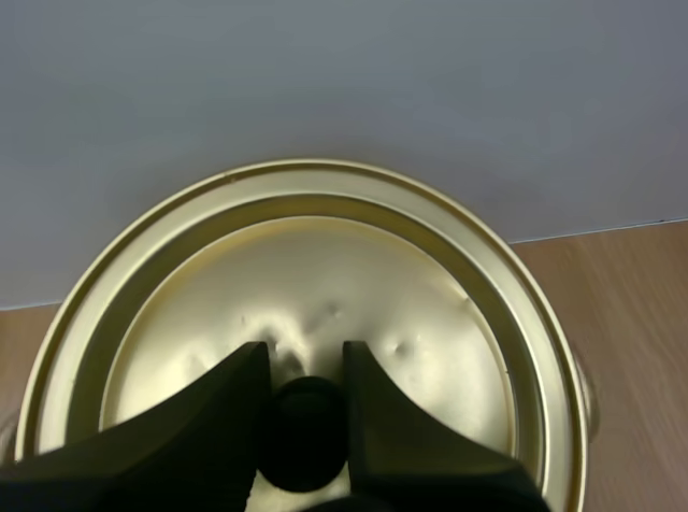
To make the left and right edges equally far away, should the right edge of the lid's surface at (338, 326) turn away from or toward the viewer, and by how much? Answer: Turn it 1° away from the viewer
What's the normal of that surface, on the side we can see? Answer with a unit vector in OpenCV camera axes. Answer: [-0.01, -0.19, -0.98]
